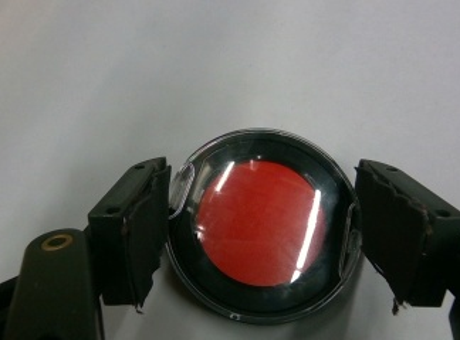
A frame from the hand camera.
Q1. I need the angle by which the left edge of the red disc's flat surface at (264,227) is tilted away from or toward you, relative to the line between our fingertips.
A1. toward me by 3 deg

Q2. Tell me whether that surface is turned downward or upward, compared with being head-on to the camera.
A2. upward

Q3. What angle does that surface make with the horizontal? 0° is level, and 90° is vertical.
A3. 2 deg

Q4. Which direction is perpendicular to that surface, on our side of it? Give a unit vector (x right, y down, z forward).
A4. [0.04, -0.36, -0.93]

